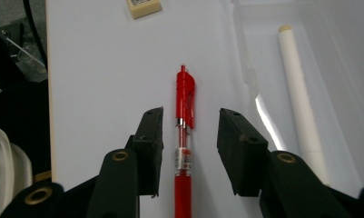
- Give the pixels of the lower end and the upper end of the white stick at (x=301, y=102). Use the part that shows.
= (x=320, y=185) and (x=282, y=25)
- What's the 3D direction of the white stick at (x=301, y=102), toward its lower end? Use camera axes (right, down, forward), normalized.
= (-0.03, 0.92, -0.40)
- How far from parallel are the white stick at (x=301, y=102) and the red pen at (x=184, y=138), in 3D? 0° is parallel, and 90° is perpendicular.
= 1°
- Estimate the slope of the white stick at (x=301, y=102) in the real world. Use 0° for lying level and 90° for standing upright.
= 1°
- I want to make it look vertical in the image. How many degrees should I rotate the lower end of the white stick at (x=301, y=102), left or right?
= Turn it 13° left
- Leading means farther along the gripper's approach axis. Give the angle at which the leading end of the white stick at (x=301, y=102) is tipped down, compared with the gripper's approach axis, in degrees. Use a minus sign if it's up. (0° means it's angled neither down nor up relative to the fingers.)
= -49
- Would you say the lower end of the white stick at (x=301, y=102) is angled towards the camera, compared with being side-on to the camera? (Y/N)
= Y
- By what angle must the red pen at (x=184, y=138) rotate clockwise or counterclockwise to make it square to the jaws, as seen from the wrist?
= Turn it 4° counterclockwise
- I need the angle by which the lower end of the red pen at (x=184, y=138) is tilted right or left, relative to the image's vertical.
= 2° left
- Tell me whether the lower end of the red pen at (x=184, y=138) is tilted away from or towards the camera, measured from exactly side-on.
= Towards
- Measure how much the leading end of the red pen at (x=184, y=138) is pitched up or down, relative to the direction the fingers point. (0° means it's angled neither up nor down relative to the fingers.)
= 48° up
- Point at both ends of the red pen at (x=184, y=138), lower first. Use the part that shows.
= (x=181, y=217) and (x=186, y=65)
